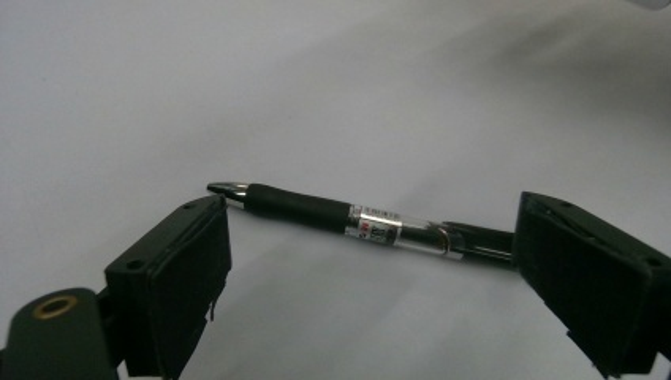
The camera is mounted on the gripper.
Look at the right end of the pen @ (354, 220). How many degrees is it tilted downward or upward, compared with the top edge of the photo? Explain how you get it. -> Ends: right (511, 253); left (207, 188)
Result: 12 degrees downward
